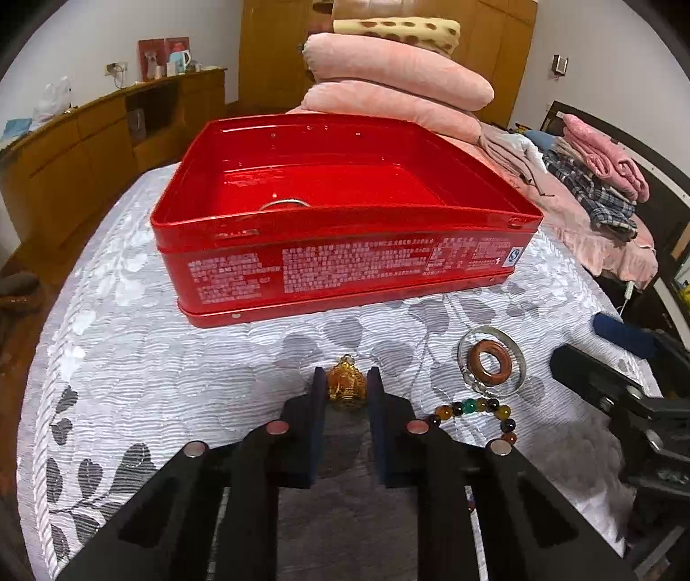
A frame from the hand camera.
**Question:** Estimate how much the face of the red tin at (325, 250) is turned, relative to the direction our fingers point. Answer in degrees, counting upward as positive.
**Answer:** -36

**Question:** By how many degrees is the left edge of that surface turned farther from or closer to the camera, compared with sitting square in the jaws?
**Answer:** closer by 16°

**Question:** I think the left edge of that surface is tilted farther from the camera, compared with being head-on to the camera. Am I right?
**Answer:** no

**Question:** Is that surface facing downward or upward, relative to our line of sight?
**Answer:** down

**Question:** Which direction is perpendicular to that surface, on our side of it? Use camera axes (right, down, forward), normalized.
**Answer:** (0.28, 0.71, -0.64)

